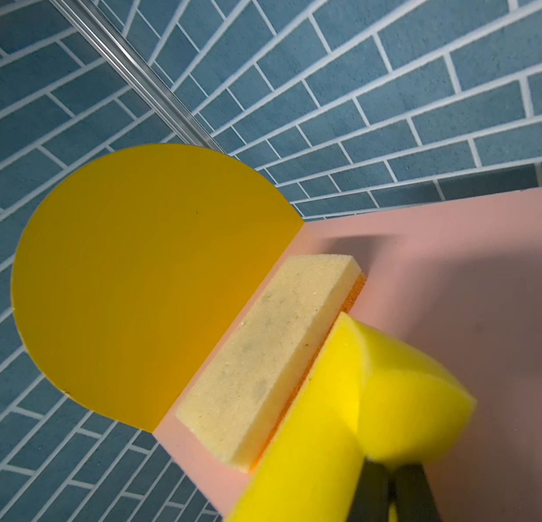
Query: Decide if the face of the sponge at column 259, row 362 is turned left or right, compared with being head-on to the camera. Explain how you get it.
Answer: Normal (right, down, forward): (-0.65, -0.65, -0.40)
Result: left
